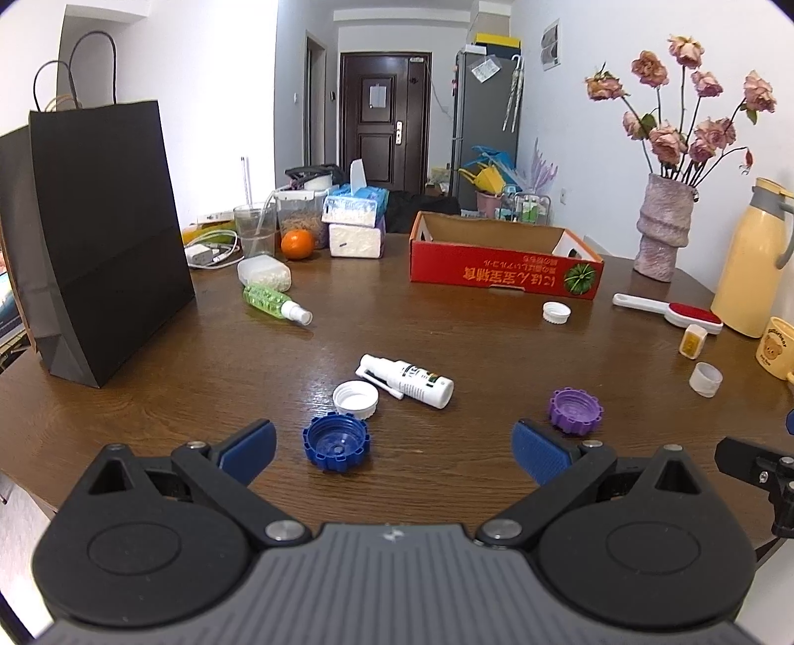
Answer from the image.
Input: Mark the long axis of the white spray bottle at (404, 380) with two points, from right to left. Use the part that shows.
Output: (451, 396) and (358, 364)
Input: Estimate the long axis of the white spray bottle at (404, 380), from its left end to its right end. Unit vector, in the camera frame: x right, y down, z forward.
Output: [0.82, 0.20, -0.54]
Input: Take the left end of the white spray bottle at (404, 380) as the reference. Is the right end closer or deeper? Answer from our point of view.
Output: Closer.
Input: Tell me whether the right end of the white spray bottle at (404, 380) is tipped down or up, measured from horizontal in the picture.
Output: Down.
